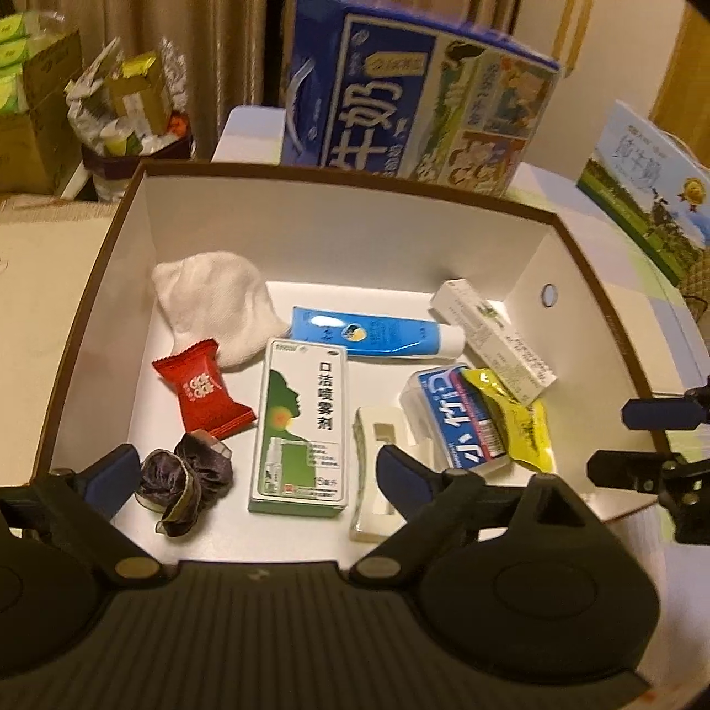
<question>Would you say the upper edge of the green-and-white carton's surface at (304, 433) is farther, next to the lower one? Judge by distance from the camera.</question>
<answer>yes</answer>
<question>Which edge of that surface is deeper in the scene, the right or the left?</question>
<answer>the right edge</answer>
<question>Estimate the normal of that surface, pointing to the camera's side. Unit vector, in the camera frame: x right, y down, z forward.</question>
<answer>x=0.26, y=-0.55, z=-0.79</answer>
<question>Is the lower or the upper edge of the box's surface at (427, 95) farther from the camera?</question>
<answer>the lower edge</answer>
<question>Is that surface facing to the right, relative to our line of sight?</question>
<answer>yes</answer>
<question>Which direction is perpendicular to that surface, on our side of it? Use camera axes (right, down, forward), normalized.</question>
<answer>x=0.38, y=0.82, z=-0.42</answer>
